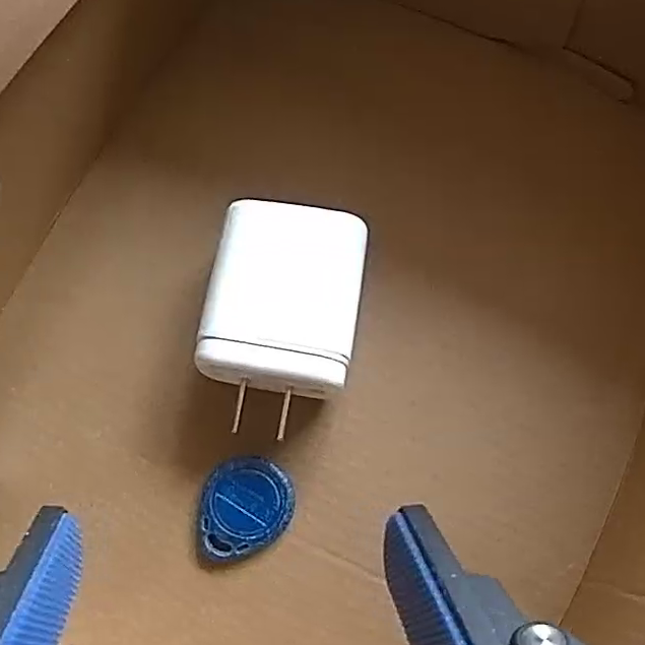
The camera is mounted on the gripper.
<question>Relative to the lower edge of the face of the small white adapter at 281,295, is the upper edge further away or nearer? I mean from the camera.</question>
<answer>Further away</answer>
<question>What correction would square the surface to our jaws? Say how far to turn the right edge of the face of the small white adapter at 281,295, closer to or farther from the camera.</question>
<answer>Turn it farther from the camera by 4°</answer>
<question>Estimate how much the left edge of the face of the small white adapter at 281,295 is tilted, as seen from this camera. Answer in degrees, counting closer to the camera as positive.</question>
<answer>0</answer>
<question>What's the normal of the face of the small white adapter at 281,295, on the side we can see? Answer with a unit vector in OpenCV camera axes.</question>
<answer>[0.06, -0.29, -0.96]</answer>
